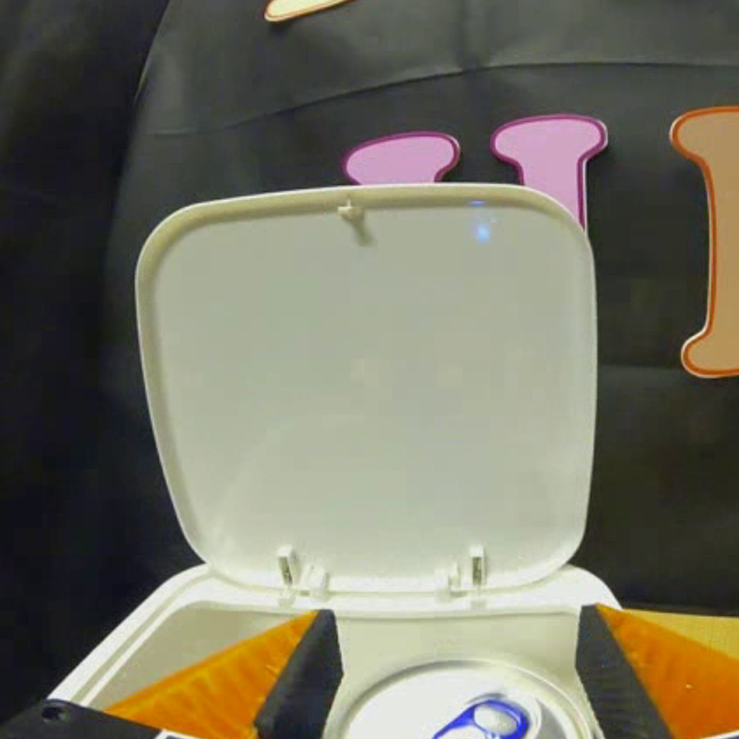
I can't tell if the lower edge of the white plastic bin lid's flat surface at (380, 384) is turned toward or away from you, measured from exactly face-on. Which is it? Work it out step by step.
Normal (right, down, forward): [-0.13, 0.24, -0.96]
Result: Away
